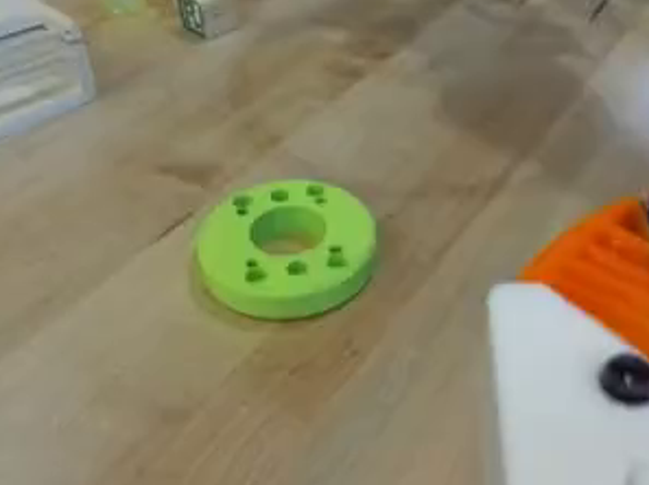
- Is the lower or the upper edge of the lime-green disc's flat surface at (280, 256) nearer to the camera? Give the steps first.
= Normal (right, down, forward): [-0.05, -0.73, -0.68]
Result: the lower edge
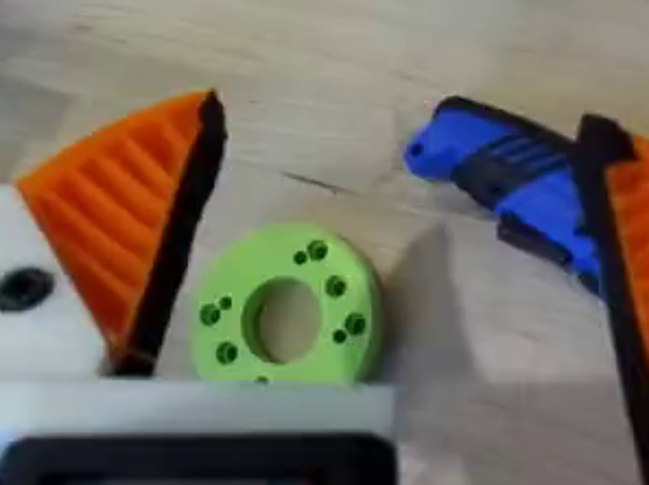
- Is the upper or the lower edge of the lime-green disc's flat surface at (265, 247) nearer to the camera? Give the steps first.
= Normal (right, down, forward): [-0.27, -0.18, -0.95]
Result: the lower edge
